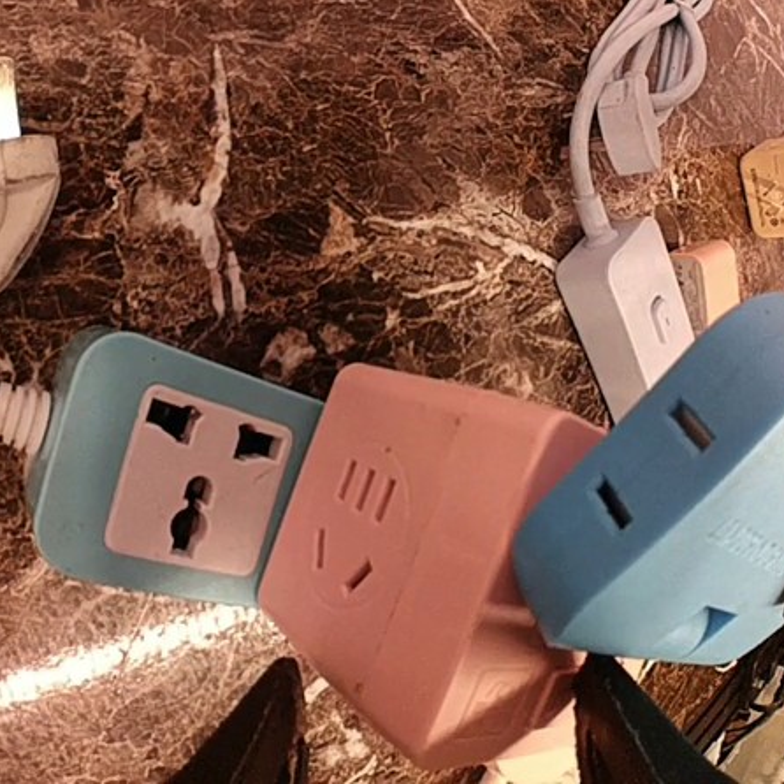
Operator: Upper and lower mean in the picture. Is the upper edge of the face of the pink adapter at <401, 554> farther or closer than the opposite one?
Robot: farther
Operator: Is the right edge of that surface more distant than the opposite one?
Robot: no
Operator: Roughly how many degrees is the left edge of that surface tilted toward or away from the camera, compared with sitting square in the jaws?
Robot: 44 degrees away
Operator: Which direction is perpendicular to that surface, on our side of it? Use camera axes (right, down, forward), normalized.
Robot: (-0.74, -0.28, -0.61)
